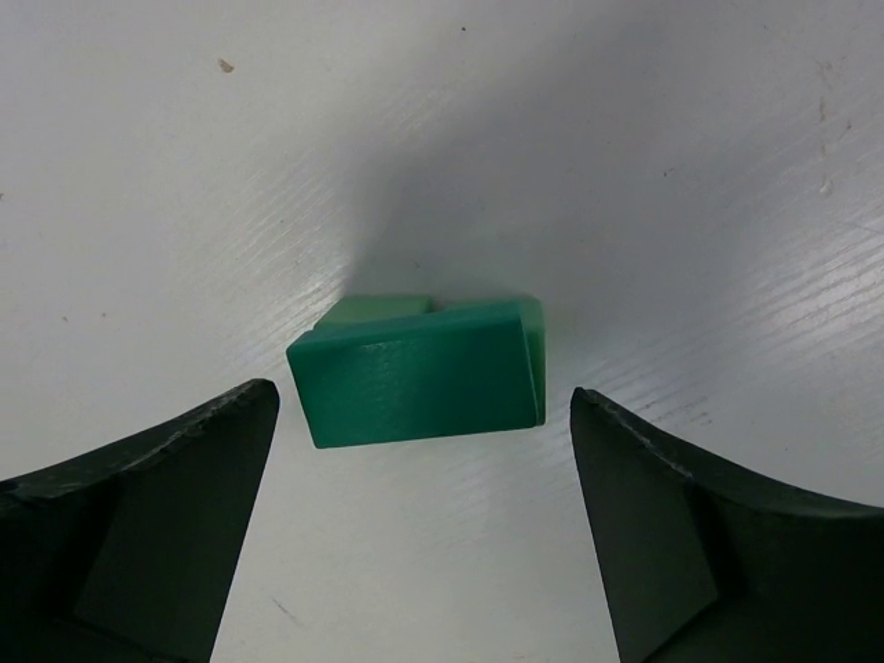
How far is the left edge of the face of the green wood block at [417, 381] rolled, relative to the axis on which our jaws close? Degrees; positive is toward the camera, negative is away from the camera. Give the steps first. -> Normal (right, down, forward): [-0.11, 0.32, -0.94]
Line between the fingertips: [1.00, 0.01, -0.01]
Result: -6
